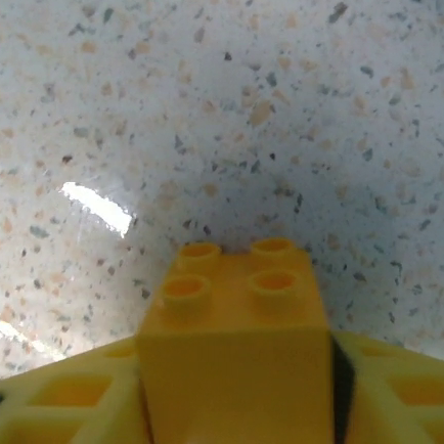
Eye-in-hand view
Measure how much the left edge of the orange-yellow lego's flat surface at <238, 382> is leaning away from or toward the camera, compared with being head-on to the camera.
1° away
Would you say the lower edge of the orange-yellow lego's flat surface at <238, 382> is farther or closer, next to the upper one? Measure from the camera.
Farther
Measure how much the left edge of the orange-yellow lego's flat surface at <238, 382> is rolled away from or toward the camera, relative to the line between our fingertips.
0°
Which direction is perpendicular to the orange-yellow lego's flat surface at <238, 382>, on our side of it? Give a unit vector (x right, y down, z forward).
(-0.05, 0.35, -0.94)
